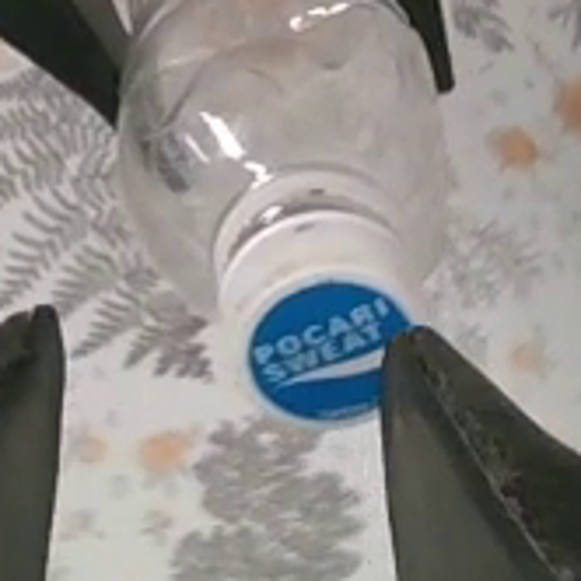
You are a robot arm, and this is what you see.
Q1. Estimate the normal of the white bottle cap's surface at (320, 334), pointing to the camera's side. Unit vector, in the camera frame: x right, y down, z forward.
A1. x=0.09, y=0.46, z=-0.88

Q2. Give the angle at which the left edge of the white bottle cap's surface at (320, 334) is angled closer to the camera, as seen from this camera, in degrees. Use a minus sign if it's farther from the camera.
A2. 7

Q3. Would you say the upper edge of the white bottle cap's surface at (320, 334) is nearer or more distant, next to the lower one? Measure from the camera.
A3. Nearer

